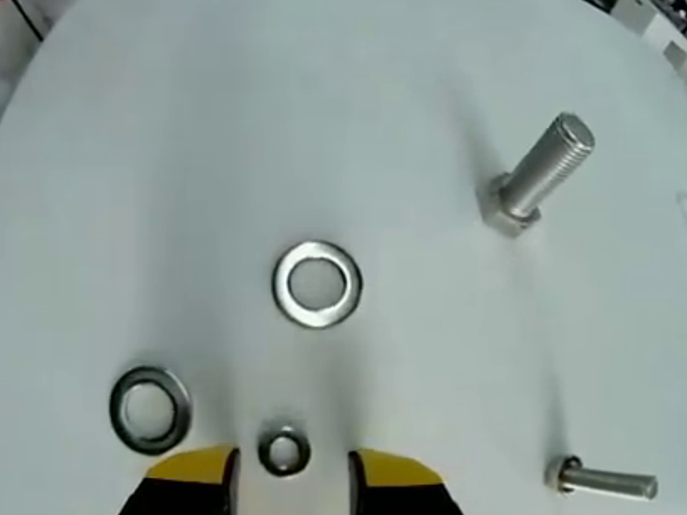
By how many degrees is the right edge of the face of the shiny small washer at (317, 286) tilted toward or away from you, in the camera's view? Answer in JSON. {"direction": "away", "degrees": 5}
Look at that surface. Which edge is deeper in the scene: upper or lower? the upper edge
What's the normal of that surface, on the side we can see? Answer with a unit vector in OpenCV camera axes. [0.15, -0.38, -0.91]
